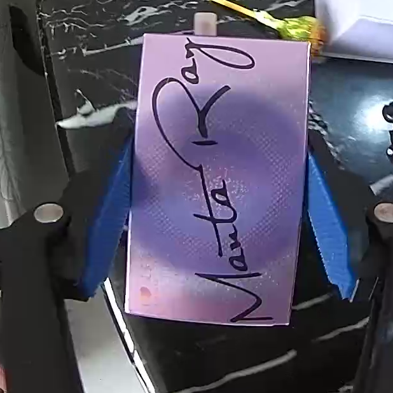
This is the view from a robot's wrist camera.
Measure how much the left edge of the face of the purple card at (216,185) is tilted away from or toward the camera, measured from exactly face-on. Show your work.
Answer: Normal (right, down, forward): (-0.07, 0.15, -0.99)
Result: 1° away
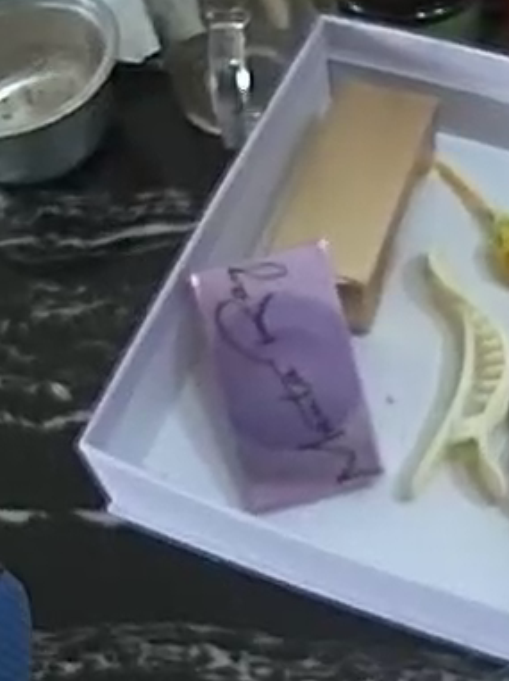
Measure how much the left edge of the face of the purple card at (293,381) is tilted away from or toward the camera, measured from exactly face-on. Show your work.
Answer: Normal (right, down, forward): (-0.04, -0.04, -1.00)
Result: 0°
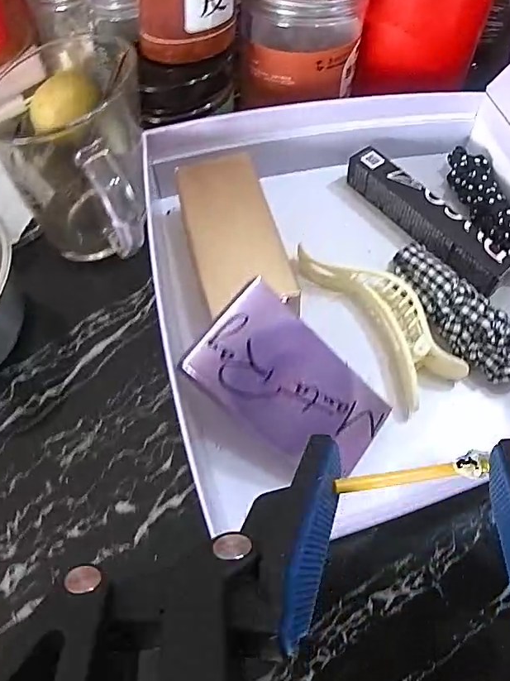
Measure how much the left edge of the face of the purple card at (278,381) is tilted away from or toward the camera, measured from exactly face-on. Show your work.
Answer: Normal (right, down, forward): (0.29, -0.08, -0.95)
Result: 20° toward
